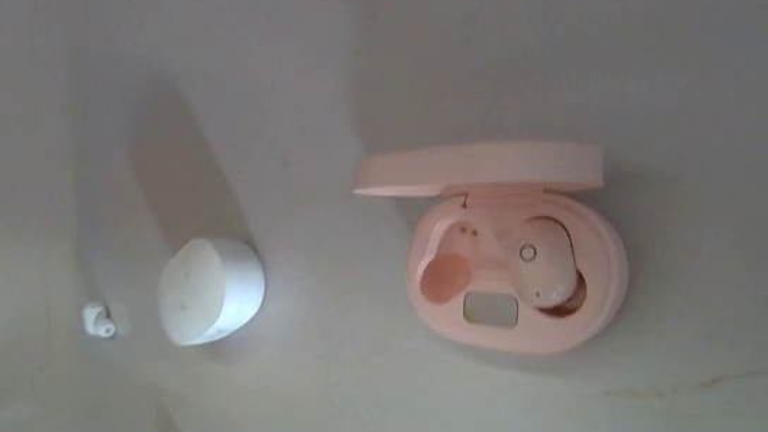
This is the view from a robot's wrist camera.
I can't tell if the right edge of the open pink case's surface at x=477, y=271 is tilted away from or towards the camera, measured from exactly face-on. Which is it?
Towards the camera
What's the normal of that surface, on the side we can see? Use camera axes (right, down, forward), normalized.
(-0.65, -0.03, -0.75)
